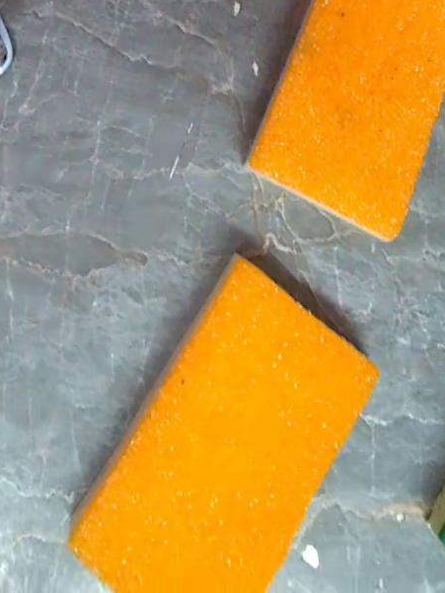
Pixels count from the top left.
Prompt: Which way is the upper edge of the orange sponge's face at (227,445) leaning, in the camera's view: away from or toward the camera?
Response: Toward the camera.

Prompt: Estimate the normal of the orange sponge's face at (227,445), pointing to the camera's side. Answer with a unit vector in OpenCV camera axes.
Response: (0.11, 0.09, -0.99)

